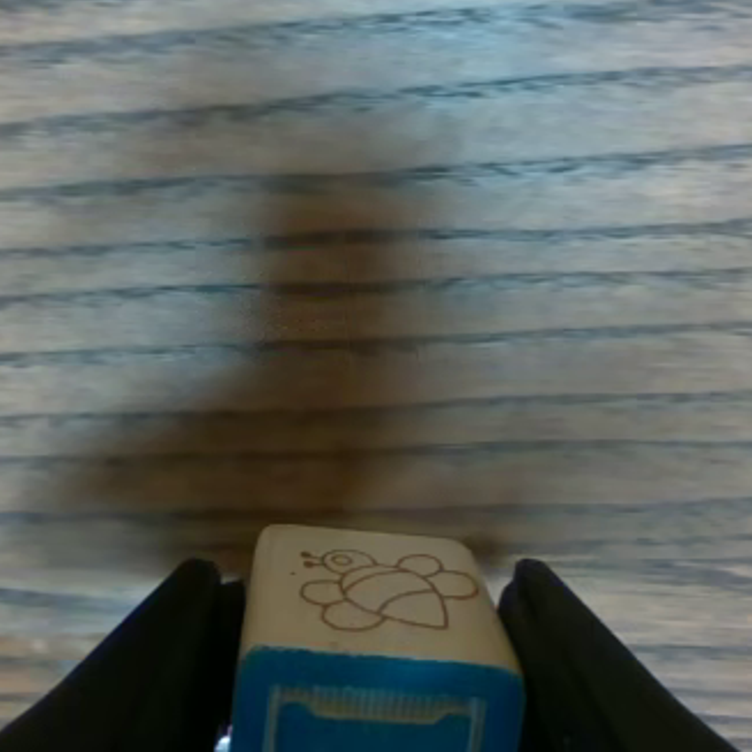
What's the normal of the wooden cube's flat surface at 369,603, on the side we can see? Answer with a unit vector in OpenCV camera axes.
(0.09, -0.95, -0.29)
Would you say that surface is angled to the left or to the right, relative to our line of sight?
Right.
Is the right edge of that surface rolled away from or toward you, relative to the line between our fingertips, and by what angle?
4 degrees away.
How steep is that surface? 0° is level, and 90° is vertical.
85 degrees.
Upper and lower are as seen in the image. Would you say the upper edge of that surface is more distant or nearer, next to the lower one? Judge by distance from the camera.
More distant.
